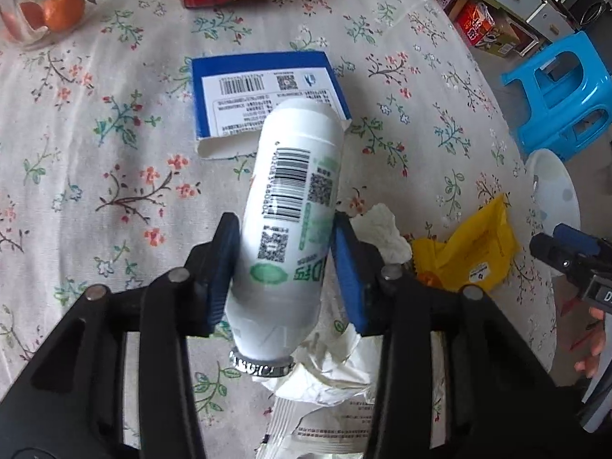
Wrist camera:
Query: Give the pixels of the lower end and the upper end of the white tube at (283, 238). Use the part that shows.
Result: (259, 375) and (304, 98)
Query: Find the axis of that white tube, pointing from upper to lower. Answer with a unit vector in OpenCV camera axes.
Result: x=-0.14, y=0.99, z=-0.10
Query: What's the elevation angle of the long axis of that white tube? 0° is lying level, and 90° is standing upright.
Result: 4°.
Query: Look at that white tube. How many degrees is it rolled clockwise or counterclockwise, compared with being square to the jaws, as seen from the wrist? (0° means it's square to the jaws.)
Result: 11° CW.
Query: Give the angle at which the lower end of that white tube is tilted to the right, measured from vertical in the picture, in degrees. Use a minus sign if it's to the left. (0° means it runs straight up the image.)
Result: -9
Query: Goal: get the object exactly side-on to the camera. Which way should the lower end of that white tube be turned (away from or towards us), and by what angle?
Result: Turn it 4° away from us.
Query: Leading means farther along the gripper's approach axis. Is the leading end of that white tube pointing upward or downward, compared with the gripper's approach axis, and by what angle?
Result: 54° up.
